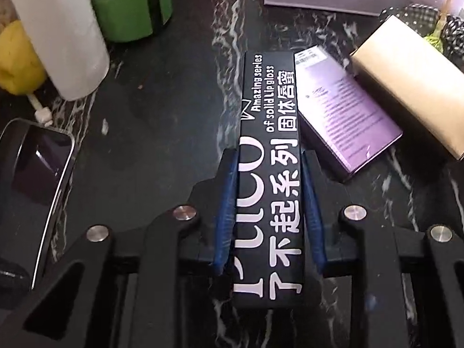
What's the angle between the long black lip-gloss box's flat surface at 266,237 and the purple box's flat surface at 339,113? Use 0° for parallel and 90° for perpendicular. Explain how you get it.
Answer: Normal (right, down, forward): [-0.10, -0.38, -0.92]
Other normal: [0.00, -0.37, -0.93]
Result: 6°
